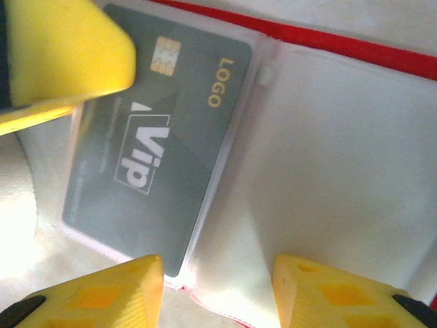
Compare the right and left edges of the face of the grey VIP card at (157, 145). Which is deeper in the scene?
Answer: The left edge
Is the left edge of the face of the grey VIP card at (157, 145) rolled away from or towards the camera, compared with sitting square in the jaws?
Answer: Away from the camera
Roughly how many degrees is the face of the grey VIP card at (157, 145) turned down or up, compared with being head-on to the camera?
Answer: 4 deg down
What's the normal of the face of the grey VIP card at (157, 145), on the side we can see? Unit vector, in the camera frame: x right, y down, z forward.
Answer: [-0.28, 0.12, -0.95]
